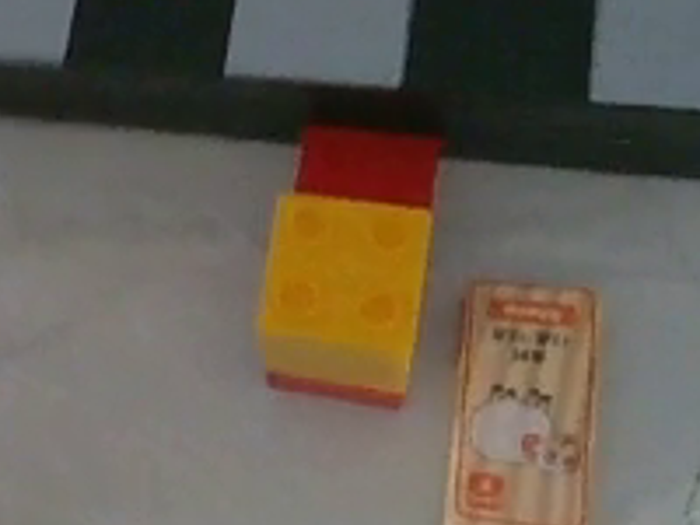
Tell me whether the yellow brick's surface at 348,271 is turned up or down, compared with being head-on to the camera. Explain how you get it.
Normal (right, down, forward): [-0.01, -0.23, -0.97]
Result: Up
